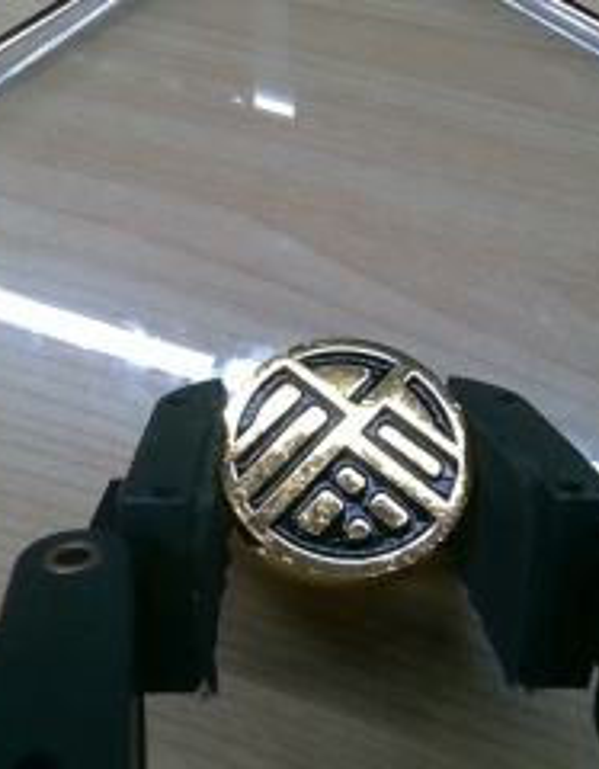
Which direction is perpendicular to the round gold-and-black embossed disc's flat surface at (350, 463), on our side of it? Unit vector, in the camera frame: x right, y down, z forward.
x=-0.05, y=-0.39, z=-0.92
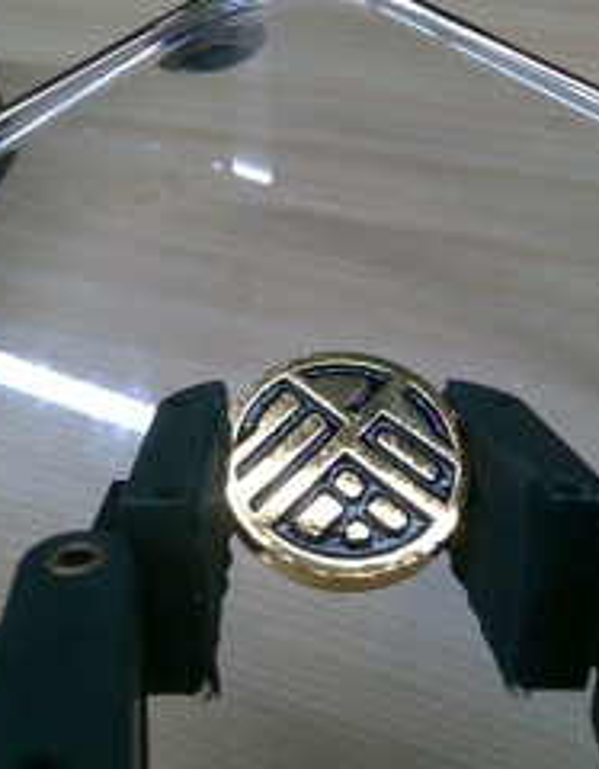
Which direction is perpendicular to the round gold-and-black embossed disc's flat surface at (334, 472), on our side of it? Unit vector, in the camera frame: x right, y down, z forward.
x=-0.04, y=-0.59, z=-0.81
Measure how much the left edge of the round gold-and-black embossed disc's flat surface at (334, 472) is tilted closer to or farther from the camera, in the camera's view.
0 deg
